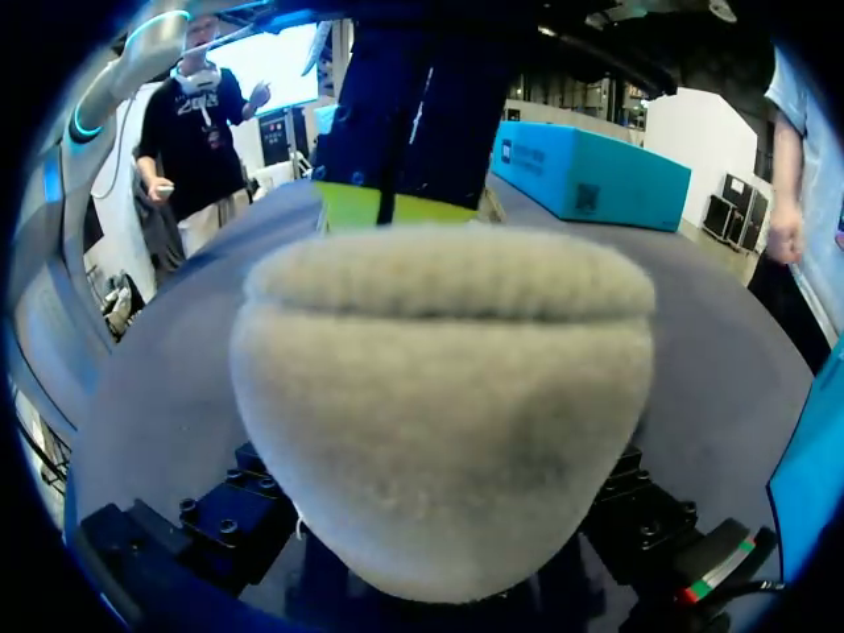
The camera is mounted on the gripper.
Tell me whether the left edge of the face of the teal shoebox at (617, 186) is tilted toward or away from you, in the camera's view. toward
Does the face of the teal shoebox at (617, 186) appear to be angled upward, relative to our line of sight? no
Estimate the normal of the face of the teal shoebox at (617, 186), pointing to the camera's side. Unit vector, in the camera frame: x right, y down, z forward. (0.08, 0.64, -0.77)
